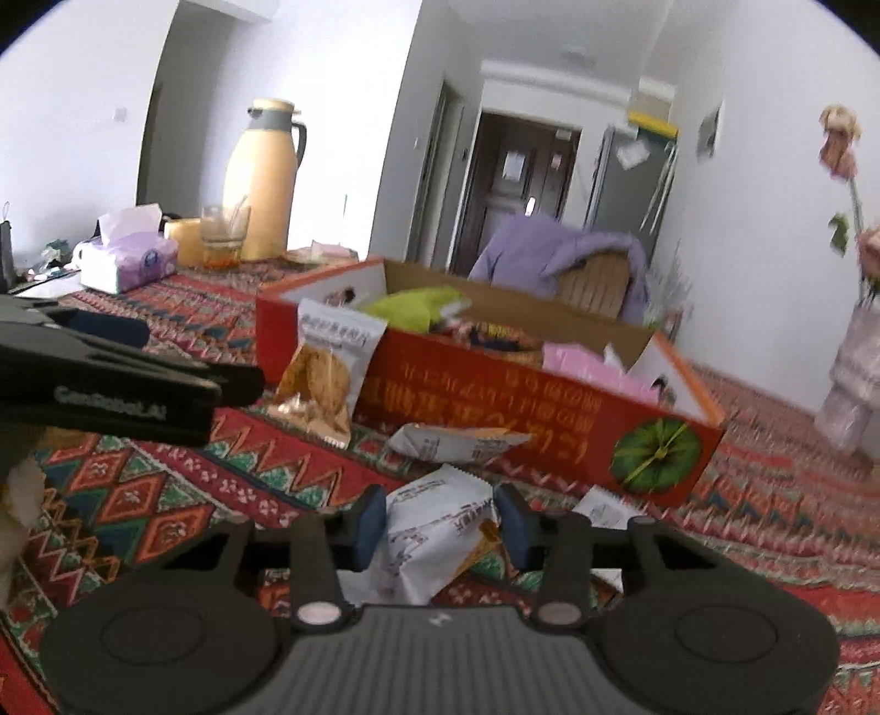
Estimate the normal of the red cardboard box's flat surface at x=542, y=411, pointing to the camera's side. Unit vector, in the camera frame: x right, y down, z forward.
[-0.27, 0.36, -0.89]

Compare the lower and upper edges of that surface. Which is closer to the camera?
Upper

